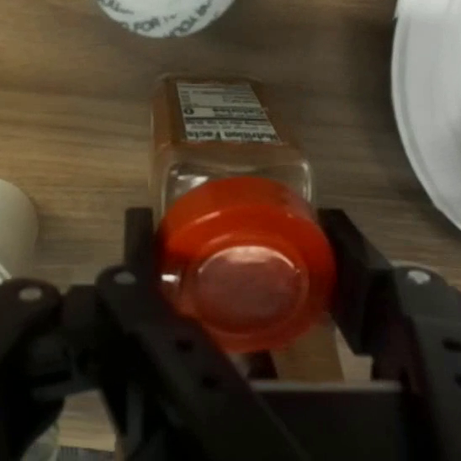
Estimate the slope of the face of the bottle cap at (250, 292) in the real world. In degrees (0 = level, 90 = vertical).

5°

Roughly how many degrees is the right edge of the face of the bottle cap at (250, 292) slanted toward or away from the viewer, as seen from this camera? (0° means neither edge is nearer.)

away from the viewer by 7°

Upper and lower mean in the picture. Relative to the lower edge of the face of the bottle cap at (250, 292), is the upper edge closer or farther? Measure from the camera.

closer

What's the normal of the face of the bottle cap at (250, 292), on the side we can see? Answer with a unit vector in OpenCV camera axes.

x=0.09, y=0.48, z=-0.87

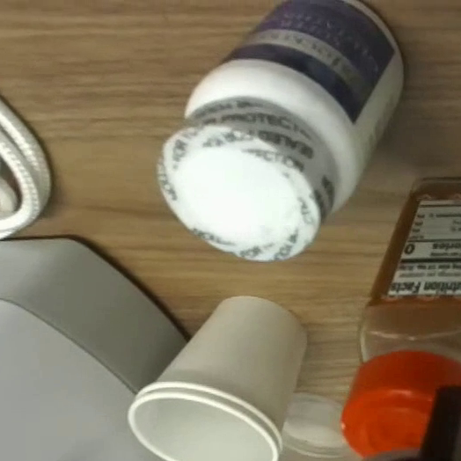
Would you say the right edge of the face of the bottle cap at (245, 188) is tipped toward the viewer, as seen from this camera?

yes

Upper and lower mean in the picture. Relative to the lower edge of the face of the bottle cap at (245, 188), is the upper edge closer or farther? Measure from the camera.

closer

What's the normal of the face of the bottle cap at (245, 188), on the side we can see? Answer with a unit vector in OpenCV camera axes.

x=-0.38, y=0.61, z=-0.70

